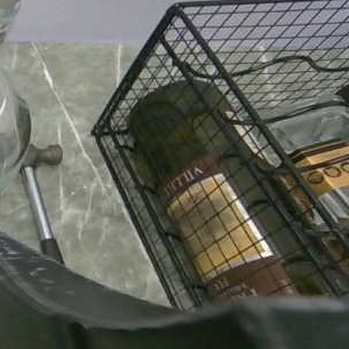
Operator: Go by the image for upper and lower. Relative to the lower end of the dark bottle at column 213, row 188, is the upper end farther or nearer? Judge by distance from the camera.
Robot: farther
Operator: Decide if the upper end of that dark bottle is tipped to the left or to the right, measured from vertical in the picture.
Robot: left
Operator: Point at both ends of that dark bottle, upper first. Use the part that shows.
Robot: column 157, row 88 and column 278, row 302
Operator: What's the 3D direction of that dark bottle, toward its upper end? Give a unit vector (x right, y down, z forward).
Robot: (-0.36, -0.84, 0.40)
